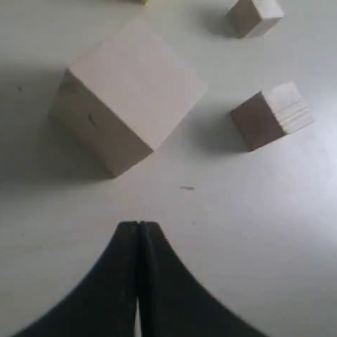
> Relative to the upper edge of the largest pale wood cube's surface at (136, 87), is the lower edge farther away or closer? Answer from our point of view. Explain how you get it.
Normal (right, down, forward): (0.46, -0.29, -0.84)
Result: Closer
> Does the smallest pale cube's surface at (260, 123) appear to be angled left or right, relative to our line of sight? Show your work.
Normal (right, down, forward): (-0.76, 0.32, -0.57)
Result: Left
